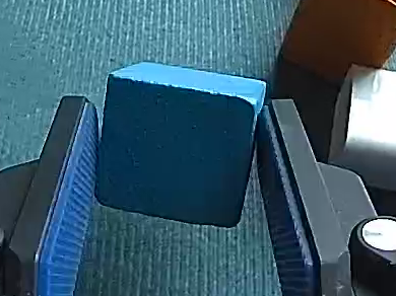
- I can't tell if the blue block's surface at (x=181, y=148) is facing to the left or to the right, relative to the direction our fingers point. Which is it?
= to the left
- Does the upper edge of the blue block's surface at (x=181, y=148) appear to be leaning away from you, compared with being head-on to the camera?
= no
